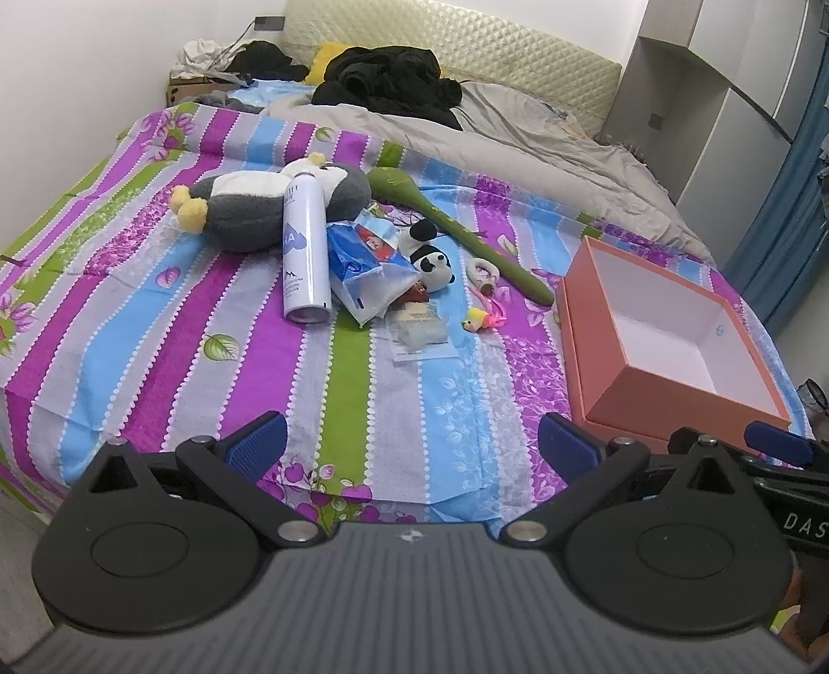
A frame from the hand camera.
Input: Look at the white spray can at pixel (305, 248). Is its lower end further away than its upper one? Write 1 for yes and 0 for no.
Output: 0
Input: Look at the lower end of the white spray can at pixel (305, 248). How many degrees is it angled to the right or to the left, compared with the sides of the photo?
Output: Right by 1°.
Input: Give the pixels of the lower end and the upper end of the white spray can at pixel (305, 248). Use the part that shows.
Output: (308, 323) and (304, 172)
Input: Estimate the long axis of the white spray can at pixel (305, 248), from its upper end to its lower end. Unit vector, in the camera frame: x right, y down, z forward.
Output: [0.16, 0.94, -0.31]
